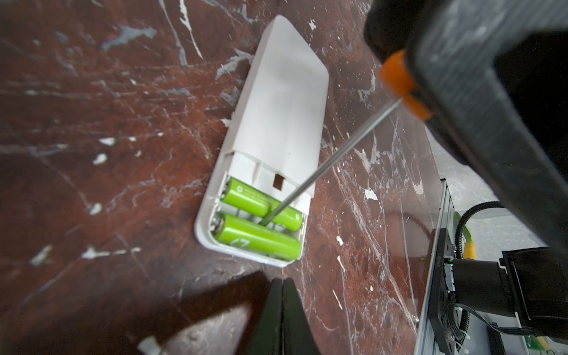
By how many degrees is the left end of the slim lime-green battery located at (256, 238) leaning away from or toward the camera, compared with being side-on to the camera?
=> 34 degrees toward
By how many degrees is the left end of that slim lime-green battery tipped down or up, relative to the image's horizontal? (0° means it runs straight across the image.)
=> 18 degrees up
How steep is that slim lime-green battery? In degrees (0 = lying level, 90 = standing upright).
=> 2 degrees
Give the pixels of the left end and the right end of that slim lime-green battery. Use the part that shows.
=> (212, 224) and (300, 253)
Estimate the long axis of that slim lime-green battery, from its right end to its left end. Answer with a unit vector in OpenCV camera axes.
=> x=-0.74, y=-0.41, z=-0.54
